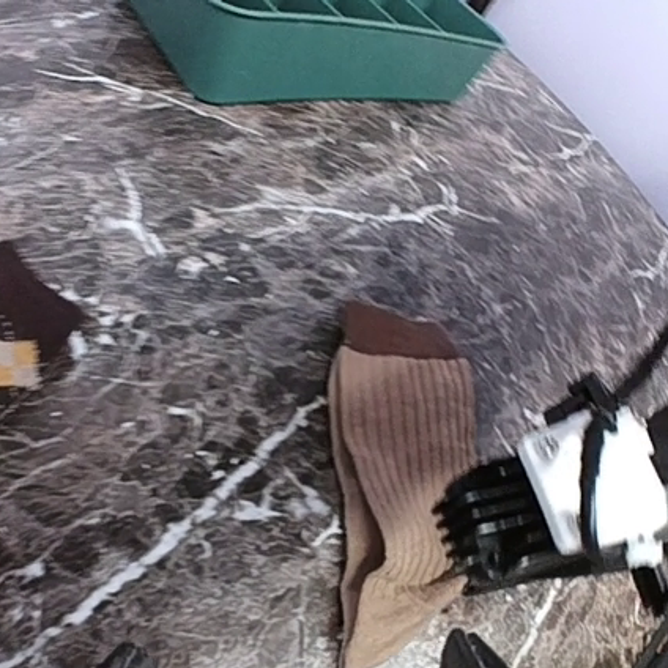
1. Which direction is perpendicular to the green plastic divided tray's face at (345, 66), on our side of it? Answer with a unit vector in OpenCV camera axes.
[0.45, 0.87, -0.22]
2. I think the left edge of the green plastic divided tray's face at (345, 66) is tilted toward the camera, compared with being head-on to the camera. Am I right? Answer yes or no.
yes
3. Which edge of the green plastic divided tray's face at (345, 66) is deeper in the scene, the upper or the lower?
lower
